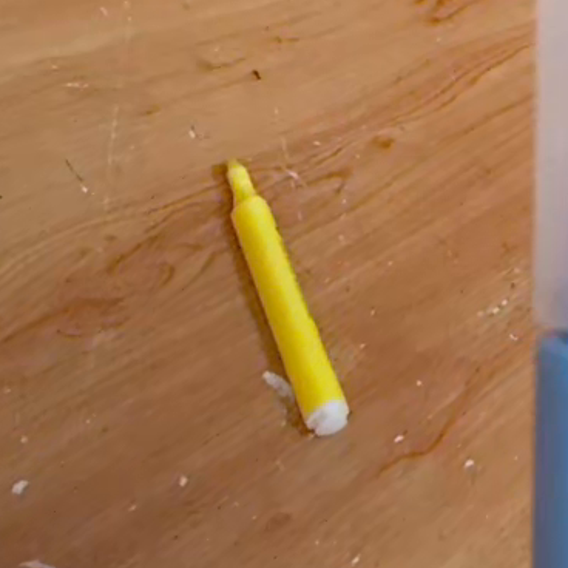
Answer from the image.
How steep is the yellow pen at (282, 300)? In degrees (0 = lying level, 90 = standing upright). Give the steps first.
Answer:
Ends: upper (230, 163); lower (333, 434)
Axis, lower to upper (right, down, forward): x=-0.30, y=-0.77, z=0.57
Up: x=0.13, y=-0.63, z=-0.77
Result: 0°
